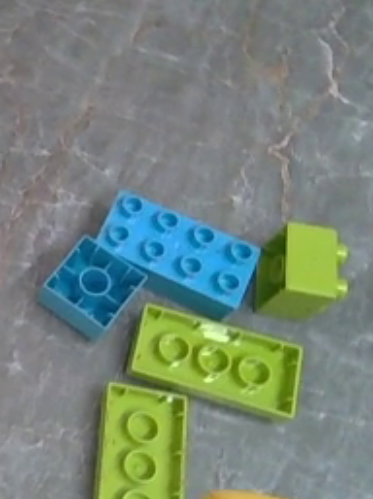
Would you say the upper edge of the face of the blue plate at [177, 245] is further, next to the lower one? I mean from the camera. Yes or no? Yes
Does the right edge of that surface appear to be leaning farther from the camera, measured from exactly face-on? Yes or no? Yes
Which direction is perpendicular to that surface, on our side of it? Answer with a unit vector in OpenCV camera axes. x=0.29, y=-0.39, z=-0.87
